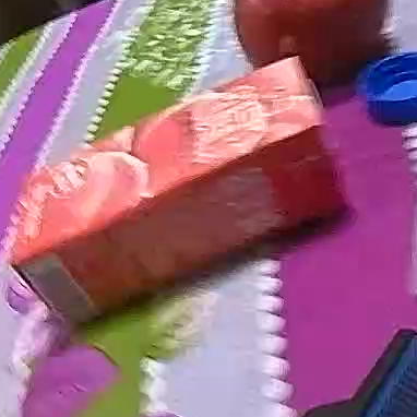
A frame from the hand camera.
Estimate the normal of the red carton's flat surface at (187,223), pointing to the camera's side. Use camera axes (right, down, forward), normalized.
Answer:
[0.05, 0.53, -0.85]
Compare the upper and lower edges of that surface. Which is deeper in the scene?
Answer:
the lower edge
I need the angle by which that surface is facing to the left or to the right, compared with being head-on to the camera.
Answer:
2 degrees to the right
